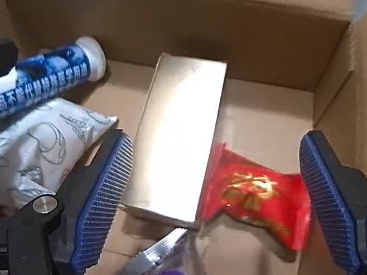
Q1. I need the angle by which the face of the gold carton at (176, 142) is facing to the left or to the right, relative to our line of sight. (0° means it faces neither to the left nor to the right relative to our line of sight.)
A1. Left by 10°

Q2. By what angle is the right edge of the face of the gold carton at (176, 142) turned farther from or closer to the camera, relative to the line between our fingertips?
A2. Closer by 4°

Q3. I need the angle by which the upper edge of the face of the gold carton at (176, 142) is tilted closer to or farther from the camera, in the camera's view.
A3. Farther by 18°

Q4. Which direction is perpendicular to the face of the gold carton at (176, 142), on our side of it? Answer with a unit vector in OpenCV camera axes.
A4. x=-0.14, y=-0.32, z=-0.94

